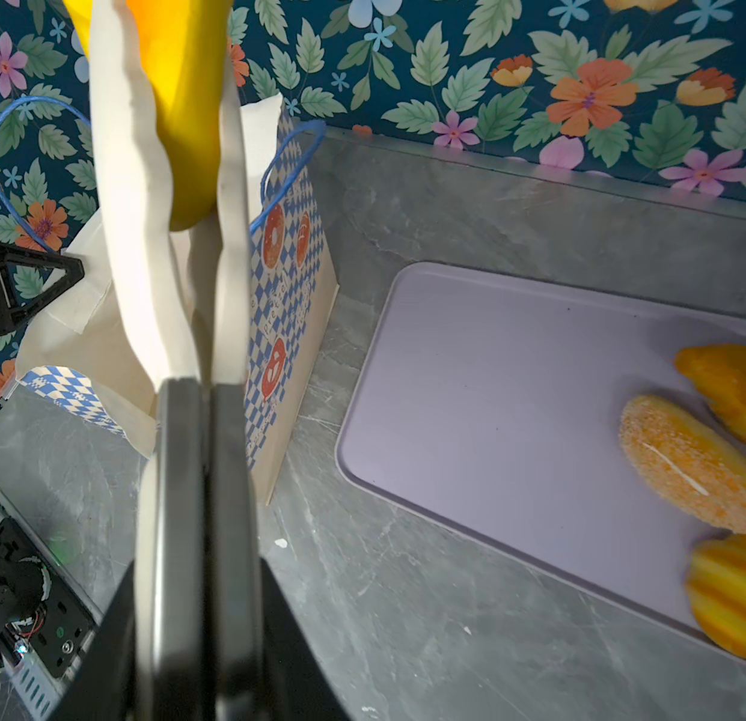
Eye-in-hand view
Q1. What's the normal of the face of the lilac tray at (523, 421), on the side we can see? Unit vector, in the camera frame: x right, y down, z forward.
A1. x=0.02, y=-0.36, z=-0.93

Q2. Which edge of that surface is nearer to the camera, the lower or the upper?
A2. Lower

